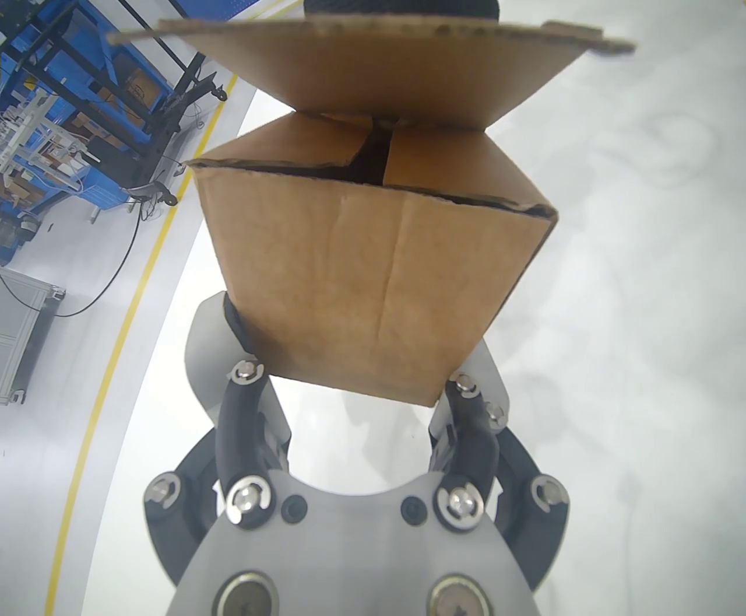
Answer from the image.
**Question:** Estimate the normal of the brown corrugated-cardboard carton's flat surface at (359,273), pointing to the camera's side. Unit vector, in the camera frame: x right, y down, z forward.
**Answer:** x=-0.15, y=0.67, z=-0.72

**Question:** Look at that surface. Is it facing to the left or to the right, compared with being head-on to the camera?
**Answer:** Left.

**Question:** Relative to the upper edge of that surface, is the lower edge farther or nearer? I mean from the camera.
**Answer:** Farther.

